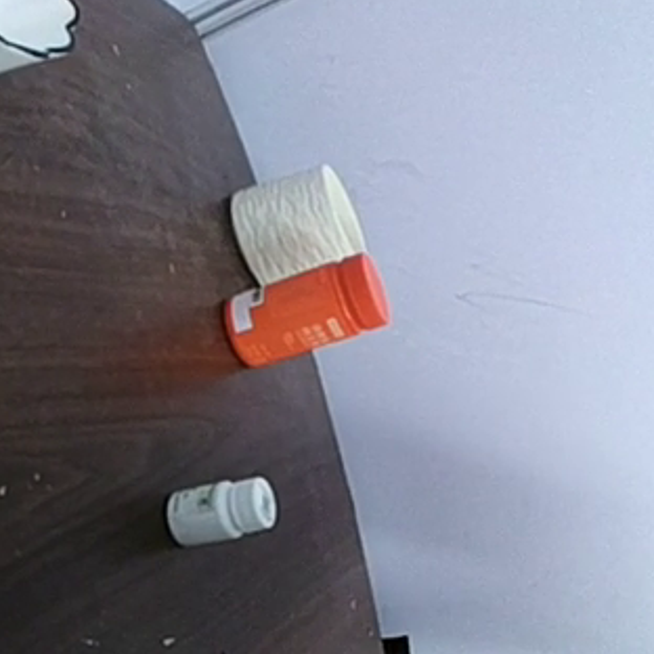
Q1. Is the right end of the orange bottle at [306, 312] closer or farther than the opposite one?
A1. closer

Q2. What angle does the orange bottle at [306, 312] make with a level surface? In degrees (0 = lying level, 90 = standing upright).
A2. 88 deg

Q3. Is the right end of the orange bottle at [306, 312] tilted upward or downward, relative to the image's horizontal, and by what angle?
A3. up by 20 deg

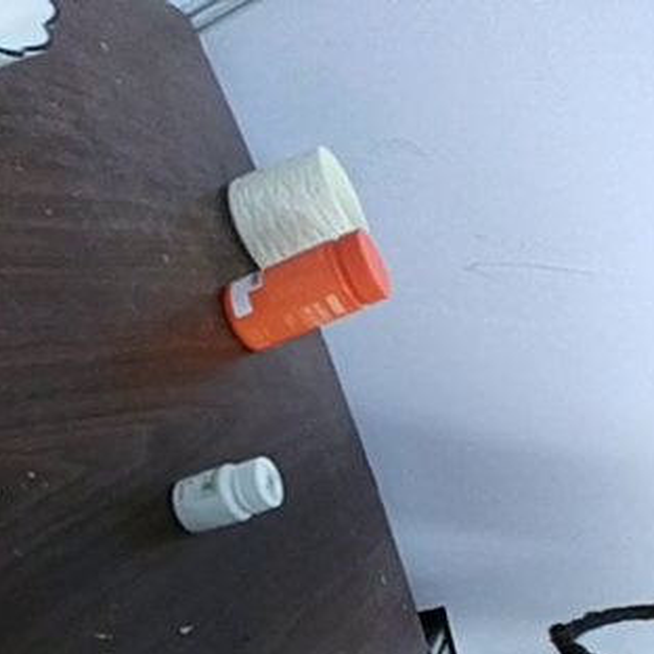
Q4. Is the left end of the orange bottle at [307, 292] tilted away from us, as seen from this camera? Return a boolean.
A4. true

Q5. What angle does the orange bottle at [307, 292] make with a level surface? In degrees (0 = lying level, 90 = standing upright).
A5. 88 deg

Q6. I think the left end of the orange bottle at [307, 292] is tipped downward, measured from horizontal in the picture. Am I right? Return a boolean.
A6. true

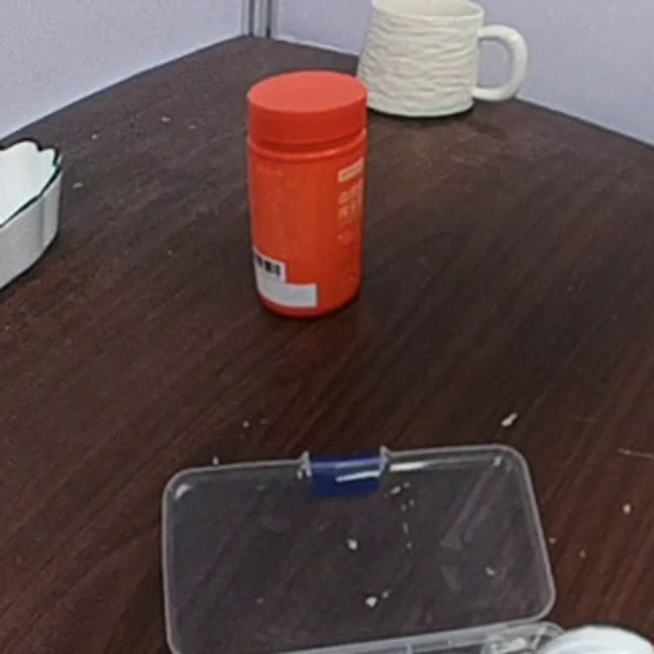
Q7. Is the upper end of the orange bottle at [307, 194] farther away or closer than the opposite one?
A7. closer

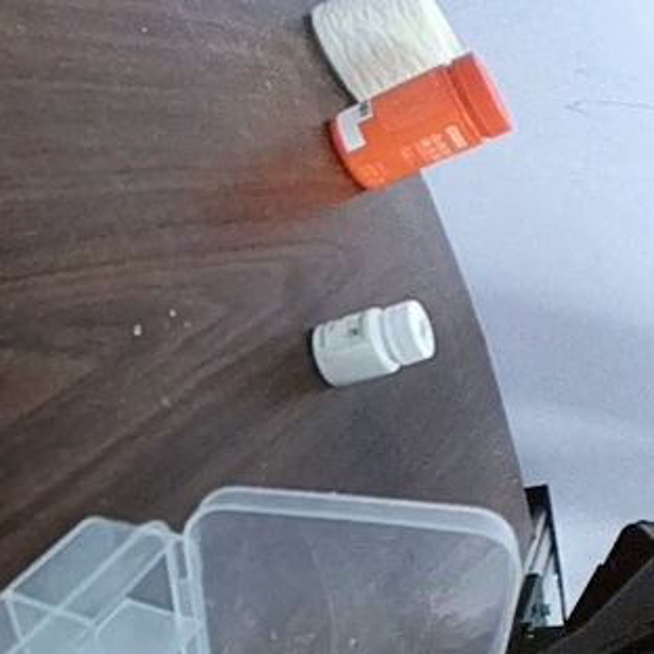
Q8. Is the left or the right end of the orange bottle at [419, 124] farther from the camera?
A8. left

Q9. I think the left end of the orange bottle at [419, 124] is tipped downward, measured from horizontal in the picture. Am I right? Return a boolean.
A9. true

